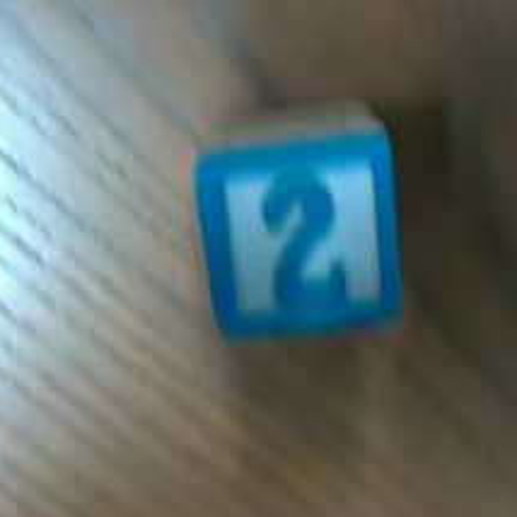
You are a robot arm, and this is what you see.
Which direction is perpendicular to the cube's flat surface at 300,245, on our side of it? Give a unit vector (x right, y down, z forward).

(-0.02, 0.33, -0.94)

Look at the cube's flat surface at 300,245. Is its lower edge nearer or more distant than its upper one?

More distant.

